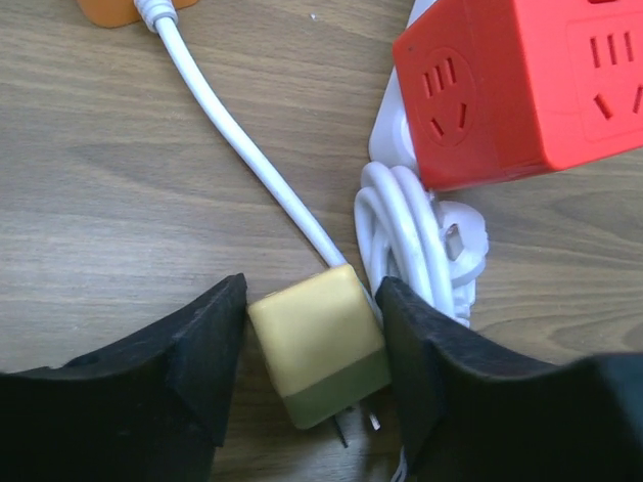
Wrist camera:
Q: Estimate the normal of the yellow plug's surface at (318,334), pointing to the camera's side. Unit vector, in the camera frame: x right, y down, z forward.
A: [0.18, -0.15, -0.97]
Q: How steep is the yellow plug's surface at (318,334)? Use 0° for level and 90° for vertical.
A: 4°
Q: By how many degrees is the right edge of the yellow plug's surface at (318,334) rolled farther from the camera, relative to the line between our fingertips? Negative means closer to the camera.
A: 12
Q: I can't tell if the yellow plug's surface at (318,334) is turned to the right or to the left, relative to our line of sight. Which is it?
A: right
